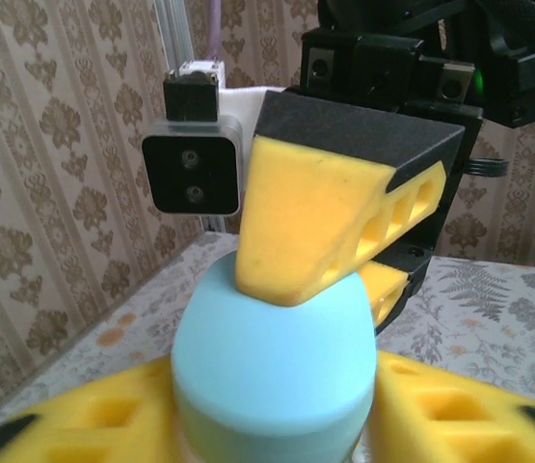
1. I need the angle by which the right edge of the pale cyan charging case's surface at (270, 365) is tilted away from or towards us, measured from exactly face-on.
5 deg away from us
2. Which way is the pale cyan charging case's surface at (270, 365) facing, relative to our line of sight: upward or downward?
Upward
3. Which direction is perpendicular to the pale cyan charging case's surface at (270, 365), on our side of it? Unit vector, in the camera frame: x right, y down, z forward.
x=0.07, y=-0.82, z=-0.57
